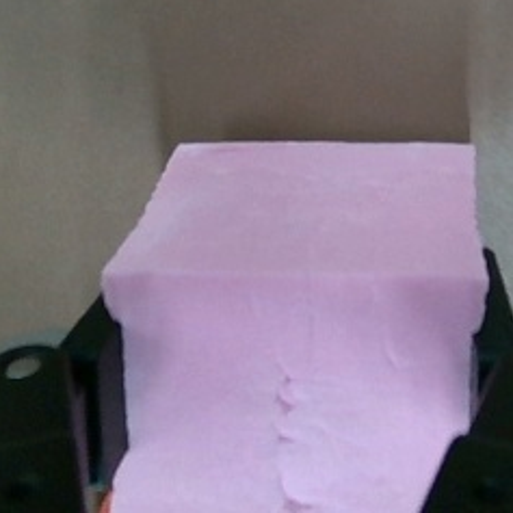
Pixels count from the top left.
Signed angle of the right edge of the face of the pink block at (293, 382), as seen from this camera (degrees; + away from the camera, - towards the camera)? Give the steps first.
Normal (right, down, forward): [-0.13, 0.44, -0.89]
Result: -6
